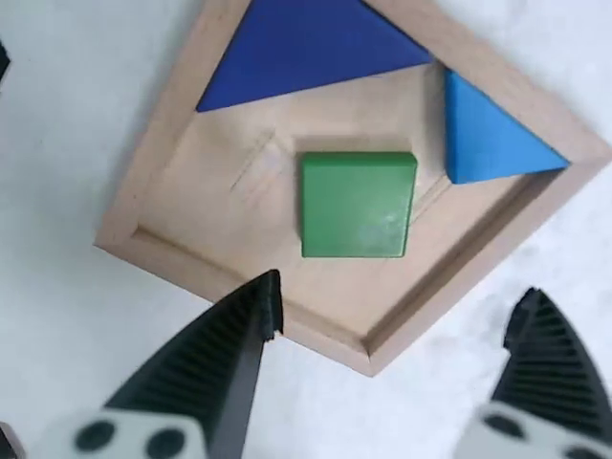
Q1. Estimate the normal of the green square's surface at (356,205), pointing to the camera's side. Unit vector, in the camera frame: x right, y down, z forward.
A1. x=-0.04, y=0.53, z=-0.85

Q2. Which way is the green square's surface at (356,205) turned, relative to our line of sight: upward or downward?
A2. Downward.

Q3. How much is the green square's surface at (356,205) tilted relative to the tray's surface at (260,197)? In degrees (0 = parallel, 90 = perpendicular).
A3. 3 degrees.

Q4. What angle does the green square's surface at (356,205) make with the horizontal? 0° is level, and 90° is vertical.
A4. 3 degrees.

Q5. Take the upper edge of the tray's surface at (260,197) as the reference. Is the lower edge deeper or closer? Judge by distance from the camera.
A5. Deeper.

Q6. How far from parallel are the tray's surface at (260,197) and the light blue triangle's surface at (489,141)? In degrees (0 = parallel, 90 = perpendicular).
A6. 4 degrees.

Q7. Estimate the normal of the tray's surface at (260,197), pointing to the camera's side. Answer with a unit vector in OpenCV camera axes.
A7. x=-0.06, y=0.49, z=-0.87

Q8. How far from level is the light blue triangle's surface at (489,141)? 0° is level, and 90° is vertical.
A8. 4 degrees.

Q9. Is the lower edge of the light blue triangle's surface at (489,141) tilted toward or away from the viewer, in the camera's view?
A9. Away from the viewer.

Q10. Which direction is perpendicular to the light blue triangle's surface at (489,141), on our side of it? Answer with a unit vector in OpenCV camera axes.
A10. x=-0.02, y=0.44, z=-0.90

